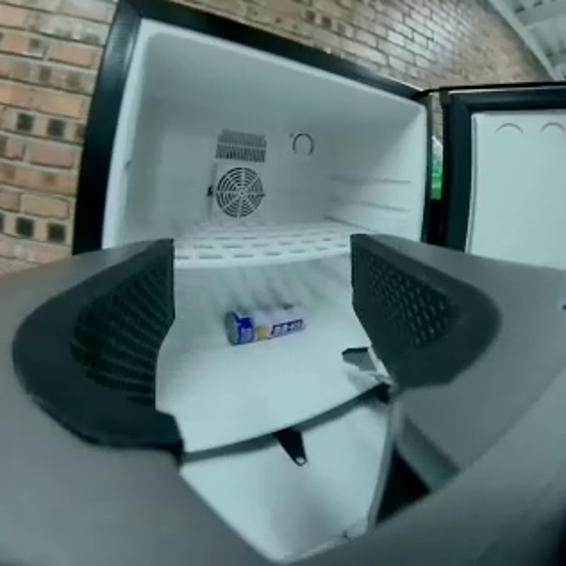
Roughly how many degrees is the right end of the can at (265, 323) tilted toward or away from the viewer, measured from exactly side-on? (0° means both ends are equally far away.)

30 deg away.

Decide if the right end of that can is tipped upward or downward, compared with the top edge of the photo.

Up.

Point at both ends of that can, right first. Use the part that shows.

(304, 315) and (226, 329)

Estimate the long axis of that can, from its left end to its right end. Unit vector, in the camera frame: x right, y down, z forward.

(0.82, -0.10, 0.56)

